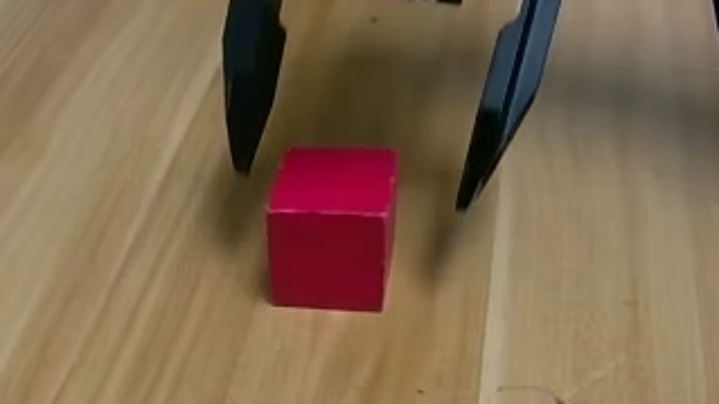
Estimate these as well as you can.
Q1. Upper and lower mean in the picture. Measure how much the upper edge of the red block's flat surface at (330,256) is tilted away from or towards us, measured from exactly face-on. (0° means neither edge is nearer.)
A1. Towards by 32°.

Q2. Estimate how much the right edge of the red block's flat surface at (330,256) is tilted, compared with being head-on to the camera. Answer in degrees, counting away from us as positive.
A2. -10

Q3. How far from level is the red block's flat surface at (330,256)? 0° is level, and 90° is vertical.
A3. 87°.

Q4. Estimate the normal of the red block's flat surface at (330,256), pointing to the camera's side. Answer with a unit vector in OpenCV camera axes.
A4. (-0.13, 0.48, -0.87)

